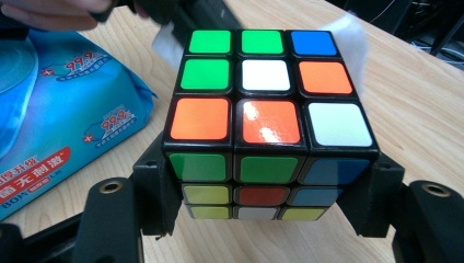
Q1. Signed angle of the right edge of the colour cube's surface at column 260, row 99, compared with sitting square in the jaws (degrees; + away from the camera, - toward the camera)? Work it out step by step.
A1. Normal (right, down, forward): x=0.01, y=-0.61, z=-0.79
Line between the fingertips: x=1.00, y=0.01, z=0.01
Result: 0

